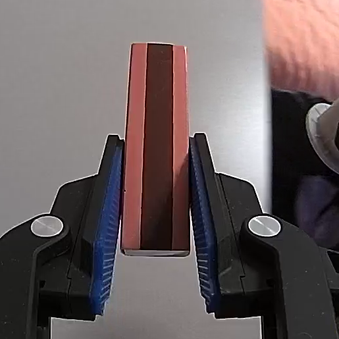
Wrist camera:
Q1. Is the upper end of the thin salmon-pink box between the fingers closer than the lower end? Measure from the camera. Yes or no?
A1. No.

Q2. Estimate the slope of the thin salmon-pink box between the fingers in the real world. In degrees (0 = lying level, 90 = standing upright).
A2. 12 degrees.

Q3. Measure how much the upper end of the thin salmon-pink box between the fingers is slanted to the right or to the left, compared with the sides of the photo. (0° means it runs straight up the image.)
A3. 2 degrees right.

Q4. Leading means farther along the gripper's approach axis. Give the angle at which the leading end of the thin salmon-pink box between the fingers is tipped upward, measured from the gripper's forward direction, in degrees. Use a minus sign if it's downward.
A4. 42

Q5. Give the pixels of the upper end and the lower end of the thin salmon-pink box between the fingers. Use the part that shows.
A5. x=161, y=43 and x=152, y=256

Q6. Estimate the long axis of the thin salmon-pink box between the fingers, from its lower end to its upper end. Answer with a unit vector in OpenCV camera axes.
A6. x=0.02, y=-0.96, z=0.29

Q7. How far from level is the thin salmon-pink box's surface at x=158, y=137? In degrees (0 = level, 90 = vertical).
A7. 15 degrees.

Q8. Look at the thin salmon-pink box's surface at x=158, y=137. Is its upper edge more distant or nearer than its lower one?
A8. More distant.

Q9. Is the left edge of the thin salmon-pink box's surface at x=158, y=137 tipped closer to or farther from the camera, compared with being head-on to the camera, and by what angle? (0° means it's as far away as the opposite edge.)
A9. 2 degrees closer.

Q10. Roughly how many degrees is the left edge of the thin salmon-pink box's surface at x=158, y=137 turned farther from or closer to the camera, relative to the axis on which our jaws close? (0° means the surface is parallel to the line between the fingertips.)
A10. 1 degree closer.

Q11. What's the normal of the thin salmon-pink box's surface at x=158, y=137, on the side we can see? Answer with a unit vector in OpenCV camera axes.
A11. x=0.06, y=-0.29, z=-0.96

